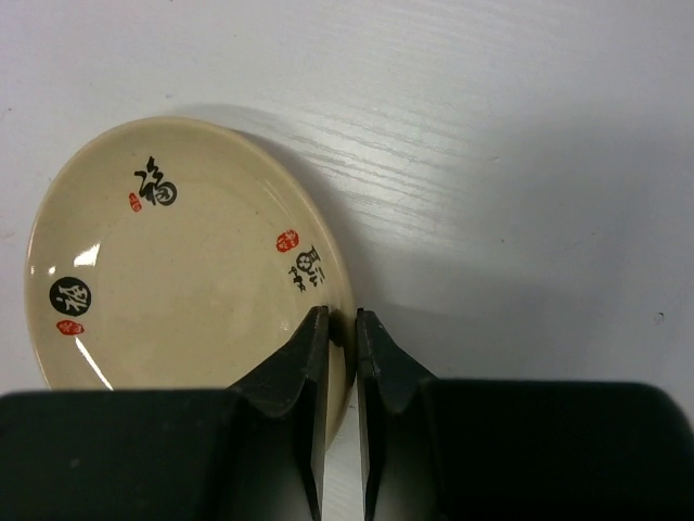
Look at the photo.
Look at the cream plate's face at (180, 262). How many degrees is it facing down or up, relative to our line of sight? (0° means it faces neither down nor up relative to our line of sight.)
16 degrees down.

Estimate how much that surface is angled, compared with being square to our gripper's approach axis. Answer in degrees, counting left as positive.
16

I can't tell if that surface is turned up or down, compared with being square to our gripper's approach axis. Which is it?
Up.

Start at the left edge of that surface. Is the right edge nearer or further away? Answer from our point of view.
Nearer.

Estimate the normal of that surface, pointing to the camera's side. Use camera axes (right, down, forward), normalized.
[-0.23, 0.23, -0.95]

